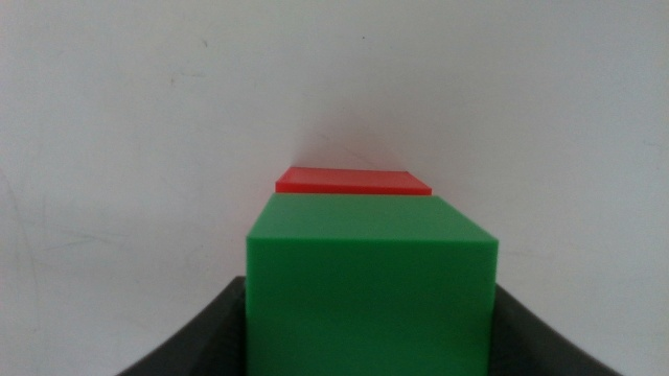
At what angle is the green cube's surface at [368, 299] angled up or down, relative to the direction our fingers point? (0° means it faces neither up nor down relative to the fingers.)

Up by 17 degrees.

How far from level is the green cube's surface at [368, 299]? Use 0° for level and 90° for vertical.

6 degrees.

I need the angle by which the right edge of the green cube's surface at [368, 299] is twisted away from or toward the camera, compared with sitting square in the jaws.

Away by 1 degree.

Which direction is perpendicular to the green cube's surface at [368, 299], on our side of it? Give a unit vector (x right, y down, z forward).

[0.02, 0.06, -1.00]

